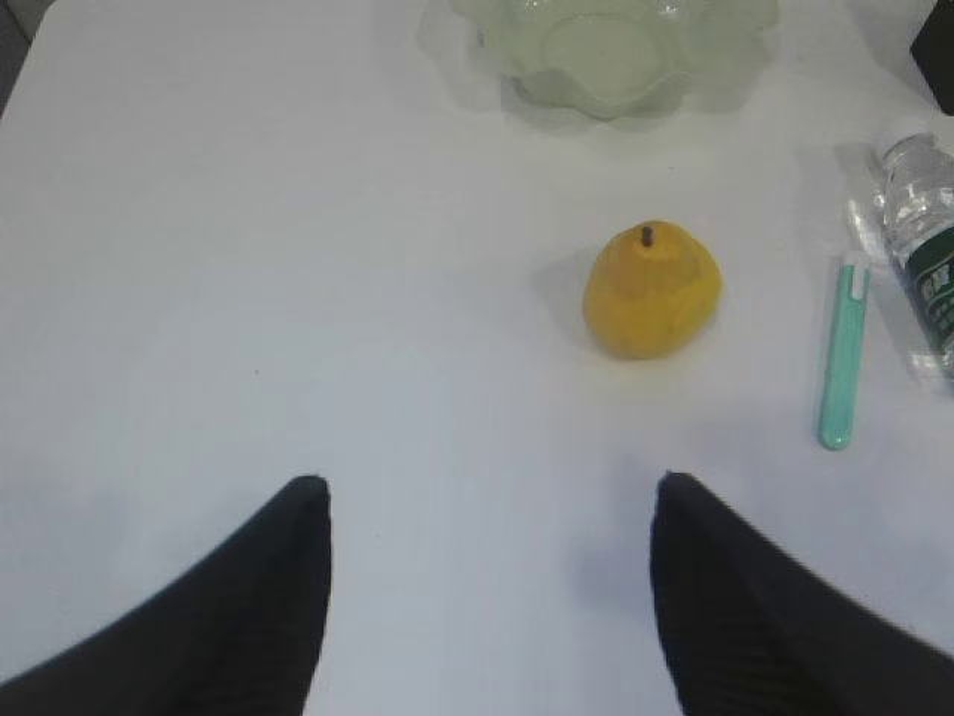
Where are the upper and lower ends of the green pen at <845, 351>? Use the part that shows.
<857, 252> and <834, 450>

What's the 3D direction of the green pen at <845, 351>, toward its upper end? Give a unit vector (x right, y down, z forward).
x=0.31, y=-0.86, z=0.41

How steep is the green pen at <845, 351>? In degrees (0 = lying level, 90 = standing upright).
3 degrees

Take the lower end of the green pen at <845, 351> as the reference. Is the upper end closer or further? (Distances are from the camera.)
Further

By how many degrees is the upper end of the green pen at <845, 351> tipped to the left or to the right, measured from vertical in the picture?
Right by 6 degrees

